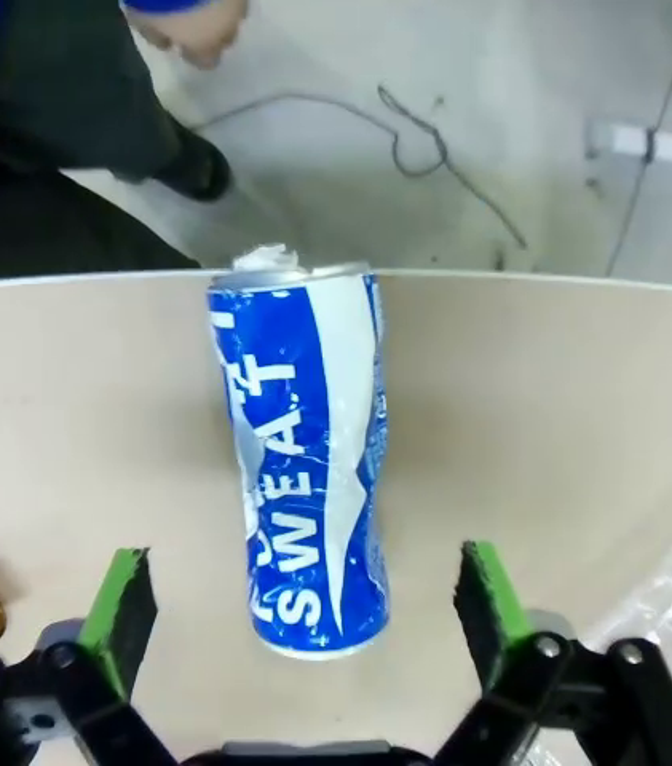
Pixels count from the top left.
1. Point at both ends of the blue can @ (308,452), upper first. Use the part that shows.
(302,246) and (314,659)
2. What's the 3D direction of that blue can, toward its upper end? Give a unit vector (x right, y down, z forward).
x=-0.02, y=-0.97, z=-0.24
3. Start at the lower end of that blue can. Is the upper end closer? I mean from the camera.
yes
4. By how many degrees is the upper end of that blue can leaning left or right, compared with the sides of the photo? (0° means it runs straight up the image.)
2 degrees left
